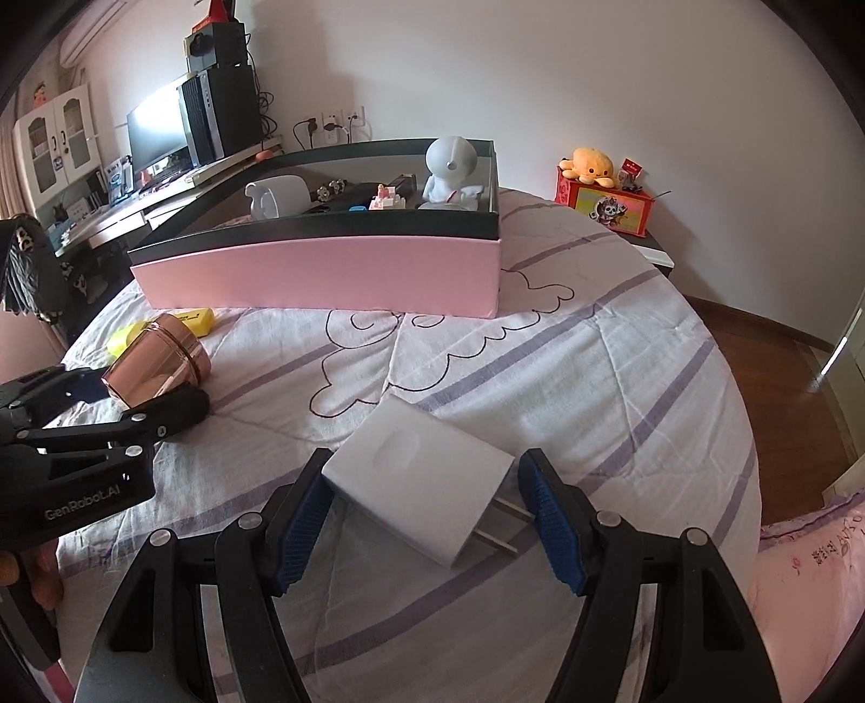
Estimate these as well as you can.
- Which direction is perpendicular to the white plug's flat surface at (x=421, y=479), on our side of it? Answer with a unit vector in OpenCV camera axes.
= (-0.02, -0.68, -0.74)
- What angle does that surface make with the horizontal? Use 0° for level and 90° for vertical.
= 4°.
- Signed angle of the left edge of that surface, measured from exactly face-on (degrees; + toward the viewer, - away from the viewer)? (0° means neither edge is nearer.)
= -3
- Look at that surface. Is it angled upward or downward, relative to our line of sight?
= Up.
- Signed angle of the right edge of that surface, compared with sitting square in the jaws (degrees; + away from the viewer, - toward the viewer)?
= -2
